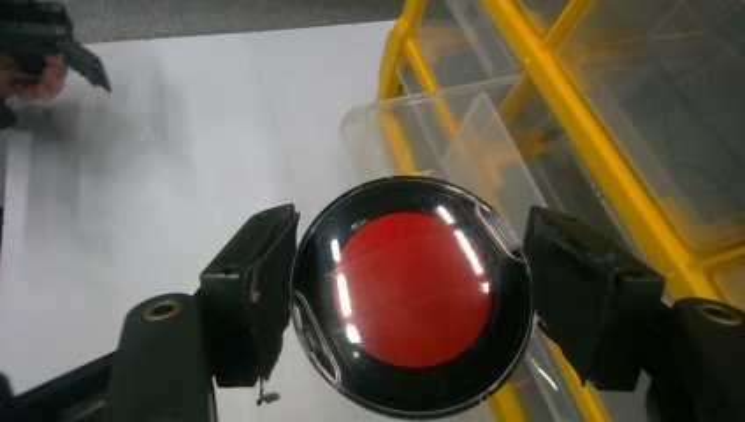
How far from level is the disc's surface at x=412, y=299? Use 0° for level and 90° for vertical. 12°
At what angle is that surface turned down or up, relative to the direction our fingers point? Up by 44°
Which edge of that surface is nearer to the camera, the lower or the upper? The lower edge
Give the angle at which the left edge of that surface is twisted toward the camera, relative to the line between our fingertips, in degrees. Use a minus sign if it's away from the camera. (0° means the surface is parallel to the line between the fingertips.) -3
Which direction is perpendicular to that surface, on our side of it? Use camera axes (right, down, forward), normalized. x=-0.04, y=-0.44, z=-0.90
